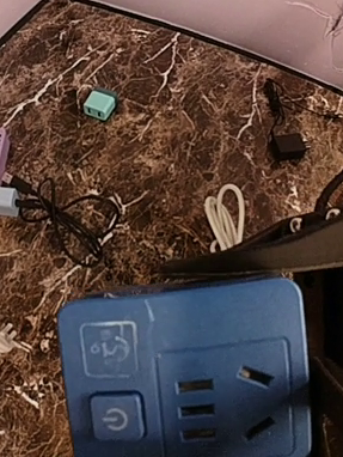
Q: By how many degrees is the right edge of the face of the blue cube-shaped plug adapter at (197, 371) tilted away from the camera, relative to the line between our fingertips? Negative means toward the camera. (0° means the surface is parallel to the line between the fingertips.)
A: -5
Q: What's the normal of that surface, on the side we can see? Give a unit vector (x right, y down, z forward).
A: (-0.03, -0.13, -0.99)
